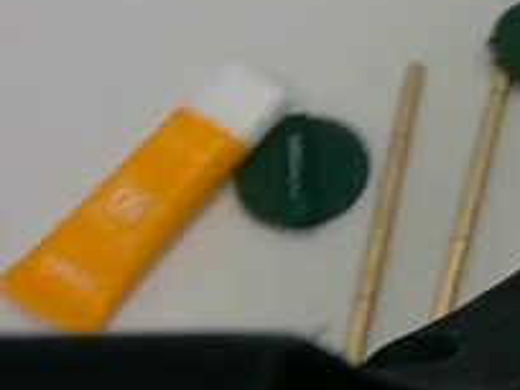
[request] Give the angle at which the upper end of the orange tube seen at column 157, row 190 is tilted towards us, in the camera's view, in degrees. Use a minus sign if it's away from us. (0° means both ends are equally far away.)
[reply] -5
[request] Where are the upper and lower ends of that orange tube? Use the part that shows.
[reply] column 265, row 80 and column 31, row 315
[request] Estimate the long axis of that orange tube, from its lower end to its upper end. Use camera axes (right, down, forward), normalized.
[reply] x=0.63, y=-0.77, z=0.13
